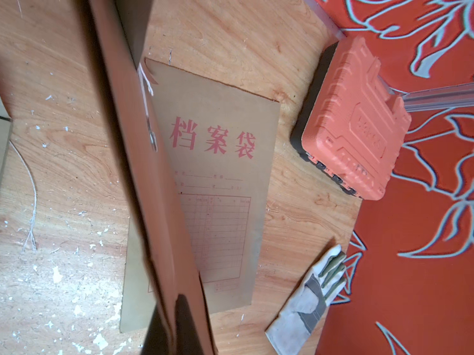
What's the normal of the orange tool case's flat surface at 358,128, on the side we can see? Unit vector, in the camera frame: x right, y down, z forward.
[0.66, 0.13, -0.74]

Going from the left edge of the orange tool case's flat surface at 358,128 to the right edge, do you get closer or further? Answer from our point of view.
Further.

